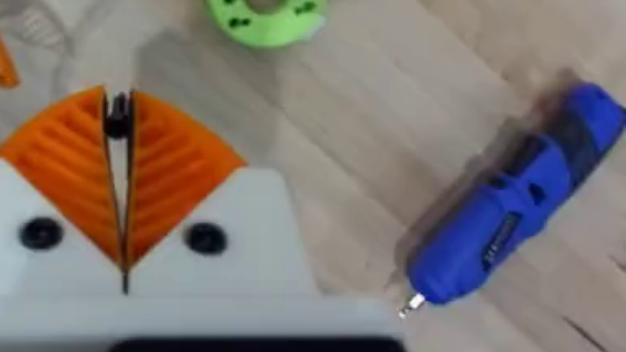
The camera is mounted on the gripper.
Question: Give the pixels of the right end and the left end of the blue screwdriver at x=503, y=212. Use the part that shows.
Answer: x=620, y=98 and x=398, y=314

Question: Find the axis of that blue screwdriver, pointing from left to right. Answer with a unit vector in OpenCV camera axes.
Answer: (0.68, -0.74, -0.04)

